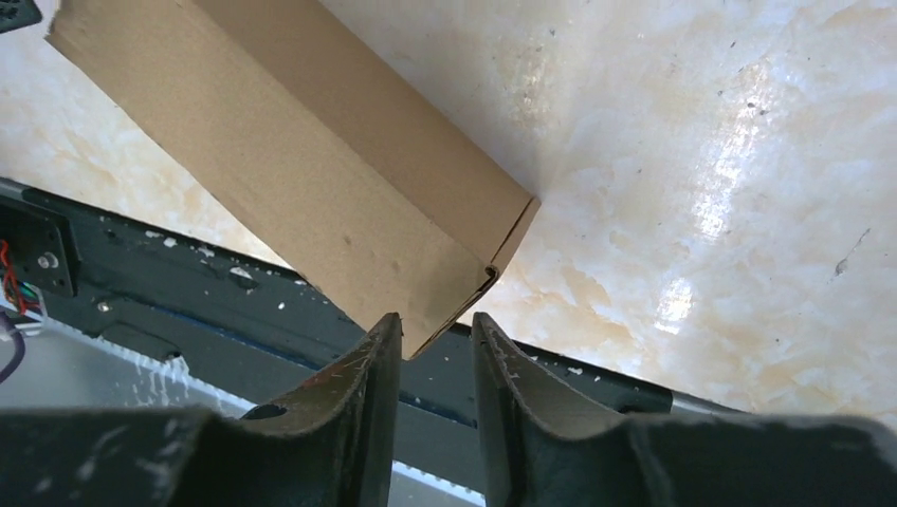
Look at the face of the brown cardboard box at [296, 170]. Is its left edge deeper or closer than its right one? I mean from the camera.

deeper

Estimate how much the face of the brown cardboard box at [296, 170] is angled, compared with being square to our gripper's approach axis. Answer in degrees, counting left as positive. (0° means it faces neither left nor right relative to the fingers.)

18

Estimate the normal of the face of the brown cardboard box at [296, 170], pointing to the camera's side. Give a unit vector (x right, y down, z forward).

[-0.26, 0.27, -0.93]

